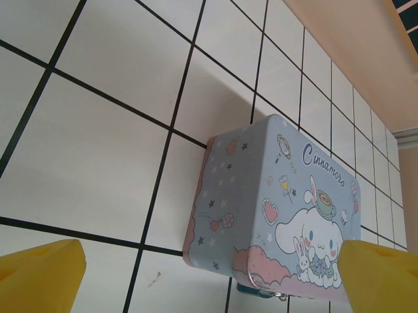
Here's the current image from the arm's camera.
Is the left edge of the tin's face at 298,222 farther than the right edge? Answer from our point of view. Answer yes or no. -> no
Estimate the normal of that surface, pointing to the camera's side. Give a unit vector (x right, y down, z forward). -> x=0.64, y=-0.16, z=-0.75
